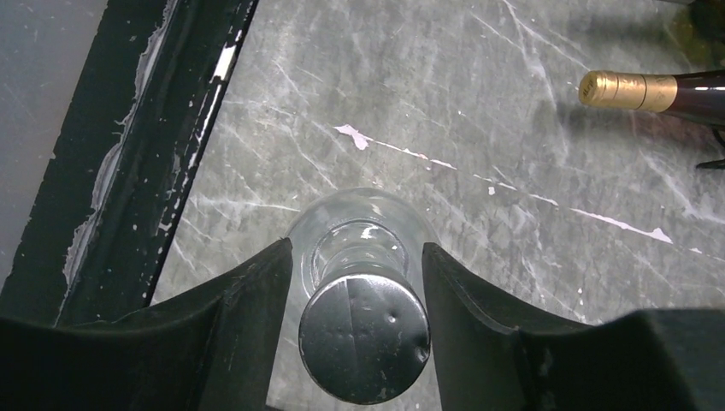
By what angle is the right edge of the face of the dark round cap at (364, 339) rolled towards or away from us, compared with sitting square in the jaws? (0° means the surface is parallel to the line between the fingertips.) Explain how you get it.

Normal (right, down, forward): x=-0.01, y=-0.03, z=-1.00
Line between the fingertips: x=1.00, y=0.00, z=-0.02
Result: away from us by 1 degree

